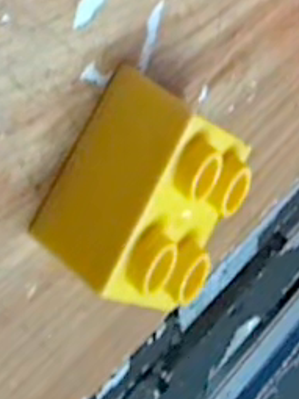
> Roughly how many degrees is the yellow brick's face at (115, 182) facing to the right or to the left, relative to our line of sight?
left by 26 degrees
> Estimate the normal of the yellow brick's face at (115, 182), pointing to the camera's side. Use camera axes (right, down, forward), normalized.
(-0.41, -0.14, -0.90)
